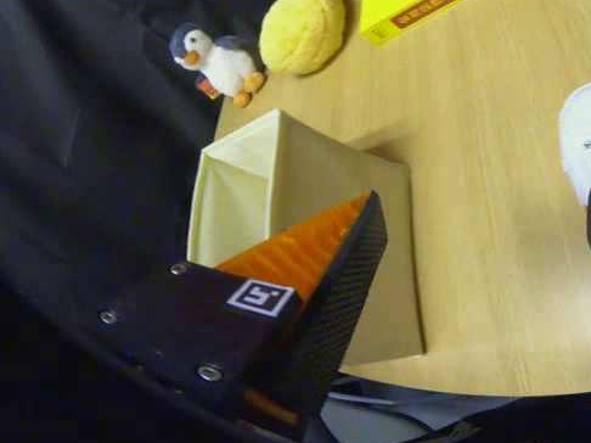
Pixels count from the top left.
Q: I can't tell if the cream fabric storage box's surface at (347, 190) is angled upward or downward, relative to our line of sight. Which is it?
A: up
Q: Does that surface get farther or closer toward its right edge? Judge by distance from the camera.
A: farther
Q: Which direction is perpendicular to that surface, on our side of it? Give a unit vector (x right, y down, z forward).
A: (0.52, -0.11, -0.85)
